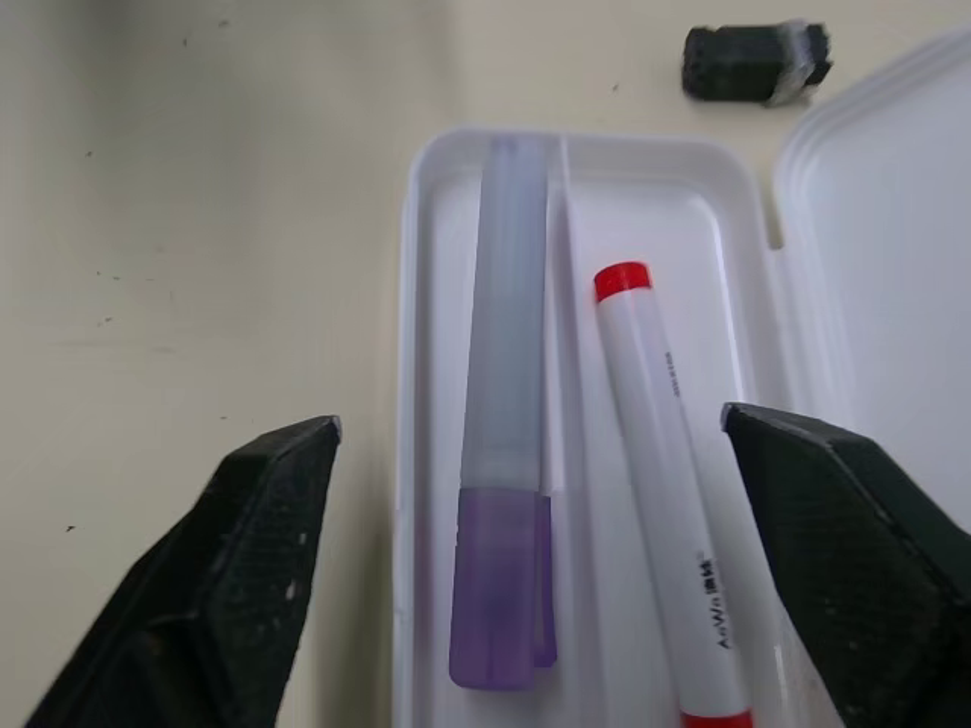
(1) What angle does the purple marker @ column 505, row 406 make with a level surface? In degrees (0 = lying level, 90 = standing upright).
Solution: 6 degrees
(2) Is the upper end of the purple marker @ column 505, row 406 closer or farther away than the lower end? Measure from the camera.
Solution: farther away
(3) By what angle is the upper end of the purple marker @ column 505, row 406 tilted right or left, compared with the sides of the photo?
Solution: 2 degrees right
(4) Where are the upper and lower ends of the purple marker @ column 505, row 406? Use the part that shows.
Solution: column 513, row 137 and column 498, row 690
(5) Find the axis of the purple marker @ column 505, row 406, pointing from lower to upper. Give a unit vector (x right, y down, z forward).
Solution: [0.04, -0.92, 0.38]
